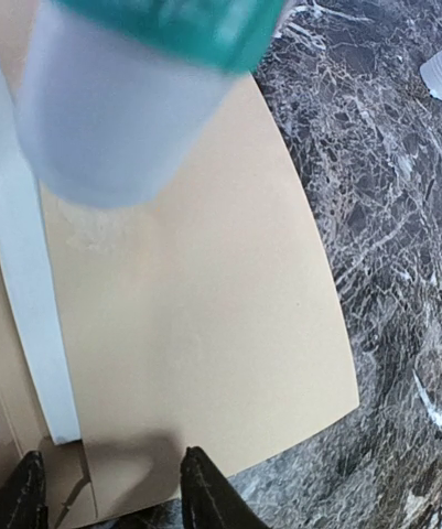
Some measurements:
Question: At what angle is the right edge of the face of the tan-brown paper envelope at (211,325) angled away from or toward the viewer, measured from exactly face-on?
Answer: 22° away.

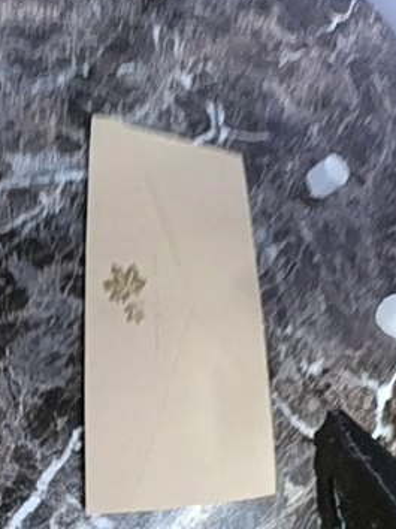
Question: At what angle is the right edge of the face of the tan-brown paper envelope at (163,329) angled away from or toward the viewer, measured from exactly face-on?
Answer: 26° away.

